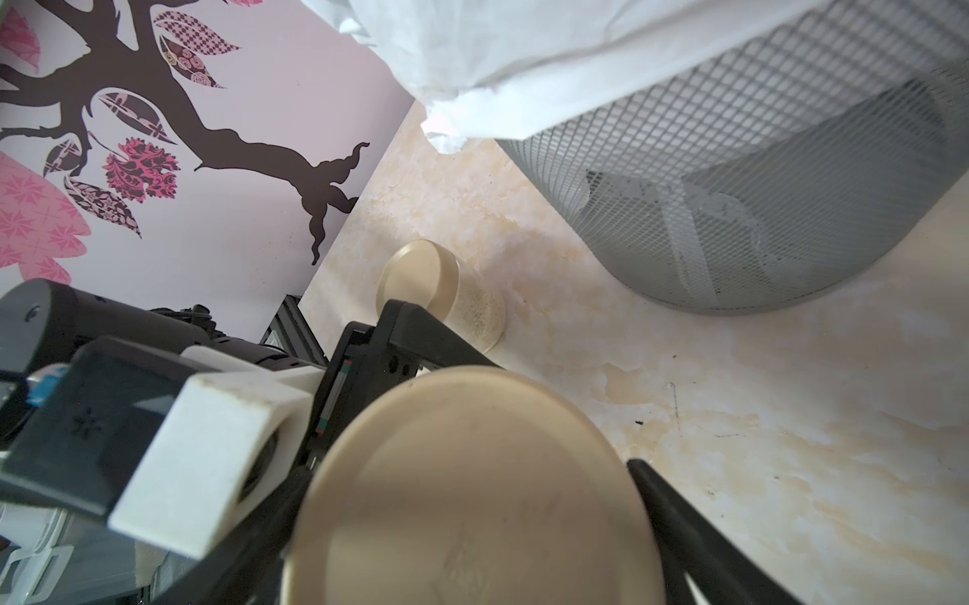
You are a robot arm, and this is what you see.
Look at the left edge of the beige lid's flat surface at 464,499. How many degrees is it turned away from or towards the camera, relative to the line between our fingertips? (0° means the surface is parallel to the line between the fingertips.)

2 degrees away

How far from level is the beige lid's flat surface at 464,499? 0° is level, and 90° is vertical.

34 degrees

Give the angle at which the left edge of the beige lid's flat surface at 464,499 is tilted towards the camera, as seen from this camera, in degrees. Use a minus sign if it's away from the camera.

-3

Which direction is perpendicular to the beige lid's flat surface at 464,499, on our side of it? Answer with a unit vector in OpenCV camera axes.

(0.00, -0.31, -0.95)

